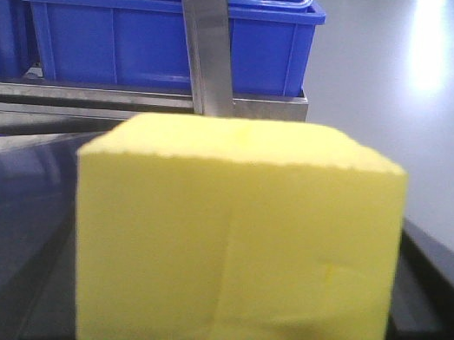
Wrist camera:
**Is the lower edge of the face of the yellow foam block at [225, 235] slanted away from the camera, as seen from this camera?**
yes

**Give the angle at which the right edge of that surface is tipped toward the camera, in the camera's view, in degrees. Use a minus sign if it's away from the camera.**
0

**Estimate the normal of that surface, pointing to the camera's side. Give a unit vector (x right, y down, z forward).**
[0.00, 0.27, -0.96]

